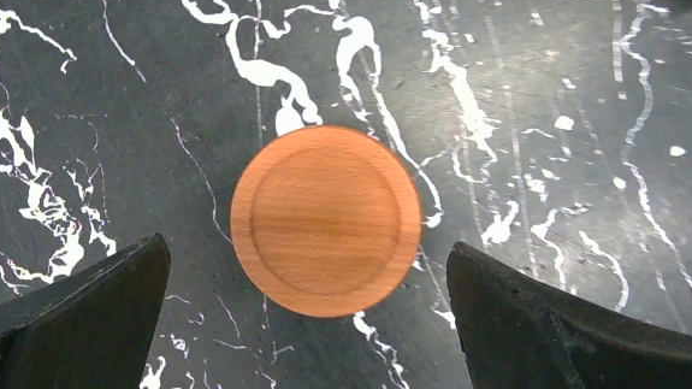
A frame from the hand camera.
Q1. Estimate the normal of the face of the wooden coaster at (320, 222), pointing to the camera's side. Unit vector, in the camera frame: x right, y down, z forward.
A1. (-0.05, 0.10, -0.99)

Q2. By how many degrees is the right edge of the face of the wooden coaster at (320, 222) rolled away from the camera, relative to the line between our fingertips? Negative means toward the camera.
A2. -7

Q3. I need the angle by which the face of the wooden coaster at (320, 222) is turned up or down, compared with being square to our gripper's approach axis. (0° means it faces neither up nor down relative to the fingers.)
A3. 45° up.

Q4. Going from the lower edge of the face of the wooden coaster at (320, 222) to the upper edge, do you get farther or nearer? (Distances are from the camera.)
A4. Nearer.

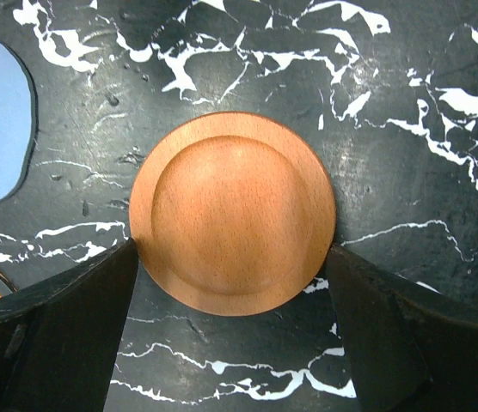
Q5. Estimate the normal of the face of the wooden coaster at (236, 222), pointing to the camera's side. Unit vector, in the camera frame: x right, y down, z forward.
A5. (-0.08, 0.20, -0.98)

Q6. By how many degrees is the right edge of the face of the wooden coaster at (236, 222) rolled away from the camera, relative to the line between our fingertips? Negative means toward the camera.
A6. -5

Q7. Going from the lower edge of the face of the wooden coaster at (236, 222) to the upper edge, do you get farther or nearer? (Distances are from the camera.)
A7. Nearer.

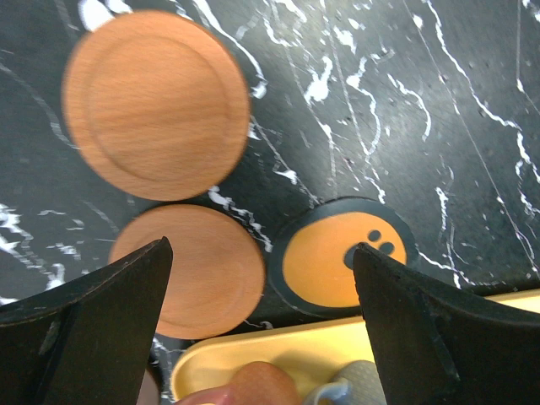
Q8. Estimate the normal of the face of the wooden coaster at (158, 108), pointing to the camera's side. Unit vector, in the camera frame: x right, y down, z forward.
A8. (0.05, 0.33, -0.94)

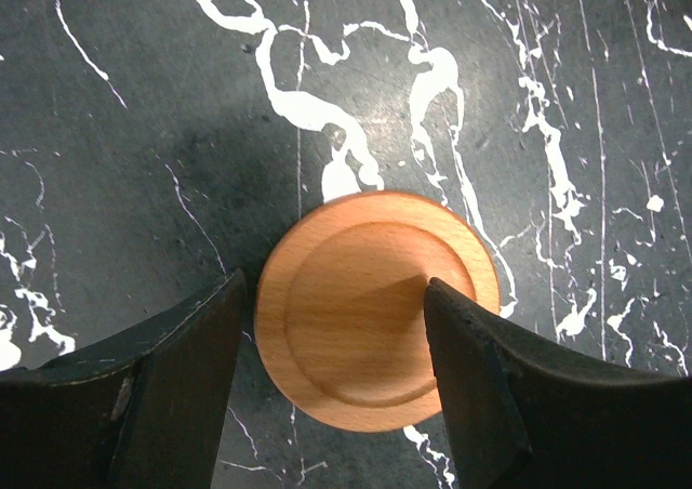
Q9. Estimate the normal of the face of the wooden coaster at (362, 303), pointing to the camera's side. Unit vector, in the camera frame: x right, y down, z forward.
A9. (0.13, 0.20, -0.97)

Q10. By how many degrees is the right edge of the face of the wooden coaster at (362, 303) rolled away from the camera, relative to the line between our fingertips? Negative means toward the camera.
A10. 7

